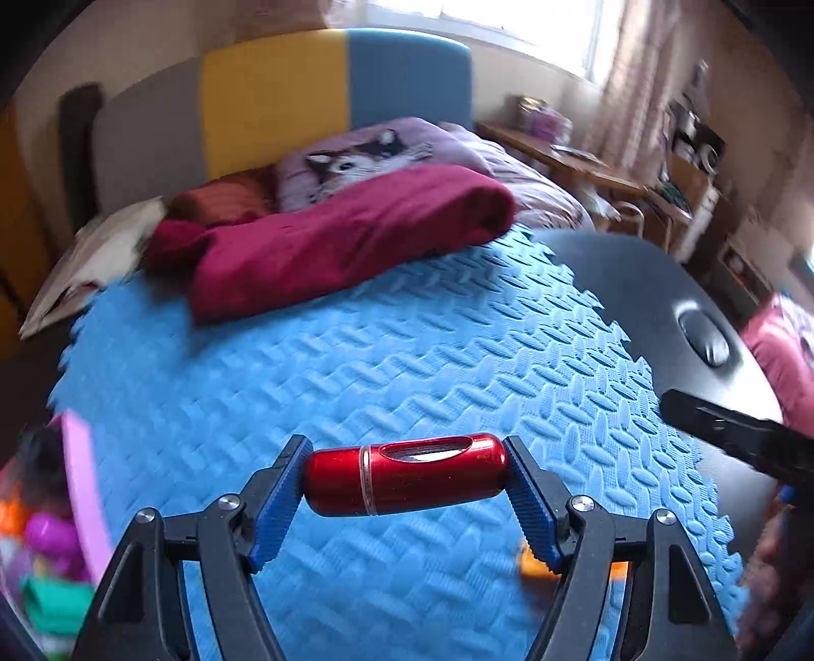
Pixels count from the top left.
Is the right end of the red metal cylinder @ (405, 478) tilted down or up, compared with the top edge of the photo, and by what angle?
8 degrees up
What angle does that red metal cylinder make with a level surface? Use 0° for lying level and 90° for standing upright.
5 degrees
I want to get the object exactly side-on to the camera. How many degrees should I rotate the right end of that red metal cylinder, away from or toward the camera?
Turn it 3 degrees toward the camera
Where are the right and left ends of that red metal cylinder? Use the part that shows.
(506, 459) and (303, 487)
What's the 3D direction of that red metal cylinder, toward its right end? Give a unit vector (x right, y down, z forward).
[0.99, -0.11, 0.11]
